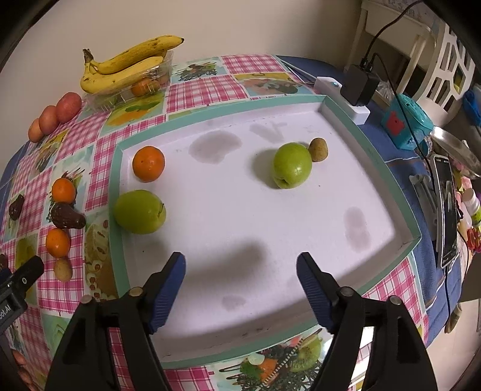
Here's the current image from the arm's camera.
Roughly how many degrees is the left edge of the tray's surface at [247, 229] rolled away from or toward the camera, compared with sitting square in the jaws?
0 degrees
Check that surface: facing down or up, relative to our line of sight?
up
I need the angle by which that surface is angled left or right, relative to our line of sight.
3 degrees right
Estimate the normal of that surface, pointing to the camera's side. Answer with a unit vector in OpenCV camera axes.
(0.01, -0.46, -0.89)
